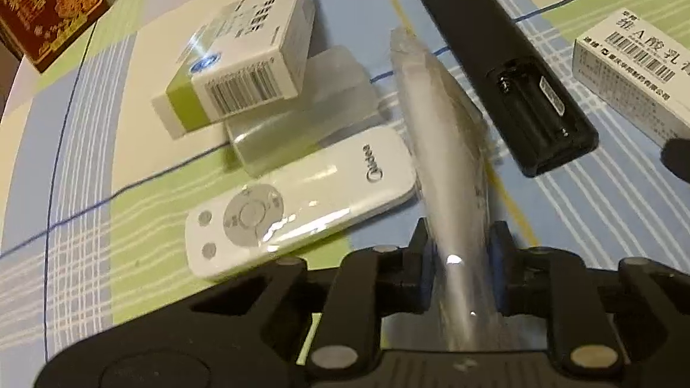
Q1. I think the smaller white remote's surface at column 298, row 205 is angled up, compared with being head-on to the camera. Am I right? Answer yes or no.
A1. Yes

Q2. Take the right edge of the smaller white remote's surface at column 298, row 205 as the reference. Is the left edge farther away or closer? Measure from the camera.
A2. Farther away

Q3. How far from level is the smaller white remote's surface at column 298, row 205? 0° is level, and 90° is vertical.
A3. 2°

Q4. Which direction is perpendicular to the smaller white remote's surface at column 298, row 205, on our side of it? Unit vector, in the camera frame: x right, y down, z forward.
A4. [-0.29, -0.42, -0.86]

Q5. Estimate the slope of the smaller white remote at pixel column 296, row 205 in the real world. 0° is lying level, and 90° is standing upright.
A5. 1°

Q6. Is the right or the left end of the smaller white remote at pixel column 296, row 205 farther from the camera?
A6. The left end

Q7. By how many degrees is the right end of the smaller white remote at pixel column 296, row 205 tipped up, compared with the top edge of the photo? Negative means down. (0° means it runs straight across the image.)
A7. 24

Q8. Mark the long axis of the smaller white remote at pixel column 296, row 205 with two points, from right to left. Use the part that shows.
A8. column 409, row 154 and column 184, row 255

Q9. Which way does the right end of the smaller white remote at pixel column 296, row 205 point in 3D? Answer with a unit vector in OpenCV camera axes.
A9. [0.91, -0.41, -0.11]

